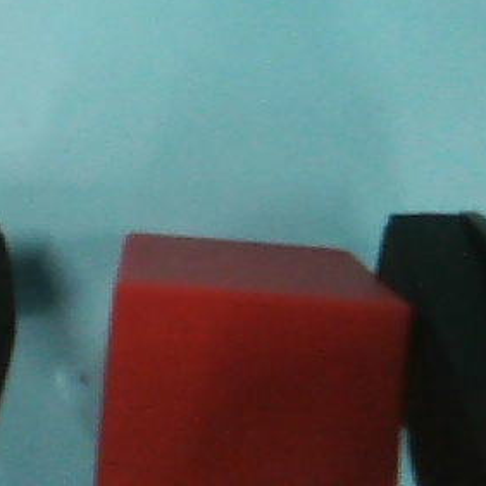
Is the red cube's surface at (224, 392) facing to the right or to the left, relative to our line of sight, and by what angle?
5 degrees right
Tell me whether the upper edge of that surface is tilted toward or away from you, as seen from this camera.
Toward
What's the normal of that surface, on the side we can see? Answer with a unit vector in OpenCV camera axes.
x=0.10, y=0.16, z=-0.98
